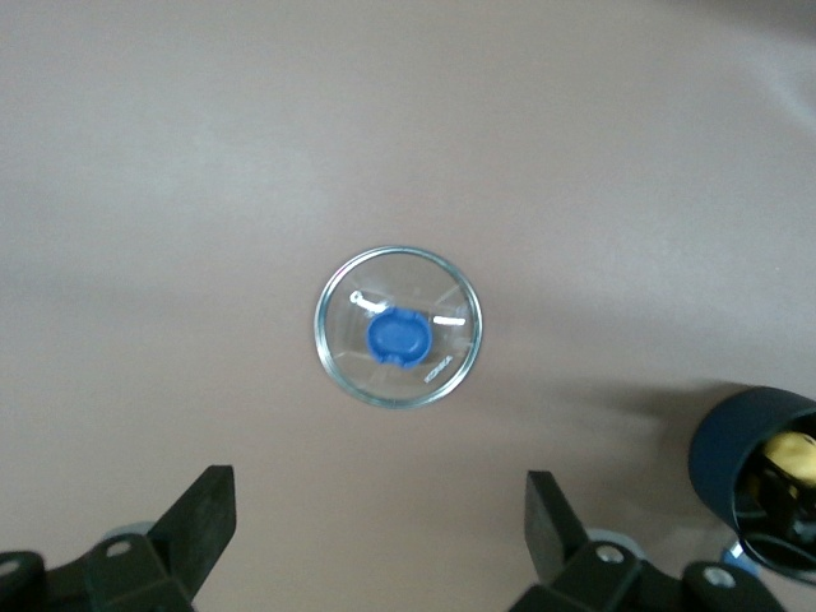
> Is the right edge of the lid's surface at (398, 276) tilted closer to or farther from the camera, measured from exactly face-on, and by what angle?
0 degrees
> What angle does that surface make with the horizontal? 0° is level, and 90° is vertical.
0 degrees
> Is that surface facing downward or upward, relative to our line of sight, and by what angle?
4 degrees down
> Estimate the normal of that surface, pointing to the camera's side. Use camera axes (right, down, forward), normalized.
[0.01, 0.13, -0.99]
